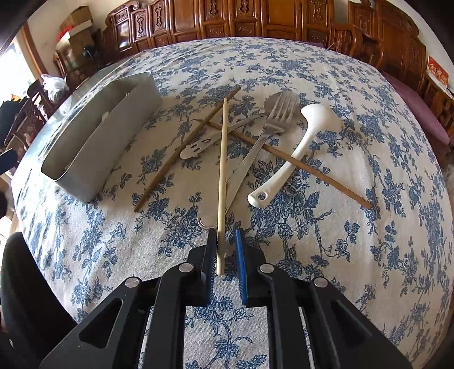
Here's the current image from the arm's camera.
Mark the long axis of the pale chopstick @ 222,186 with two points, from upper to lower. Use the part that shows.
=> 225,98 and 219,275
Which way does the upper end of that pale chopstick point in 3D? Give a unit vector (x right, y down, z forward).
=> [0.02, -0.86, 0.50]
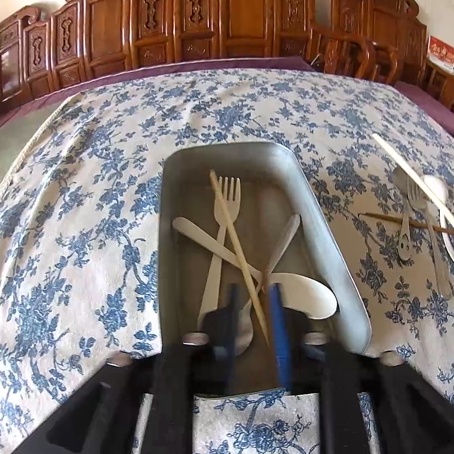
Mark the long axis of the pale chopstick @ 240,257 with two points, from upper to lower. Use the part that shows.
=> 211,169 and 271,344
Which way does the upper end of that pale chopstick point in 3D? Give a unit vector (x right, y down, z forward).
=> [-0.26, -0.80, 0.54]
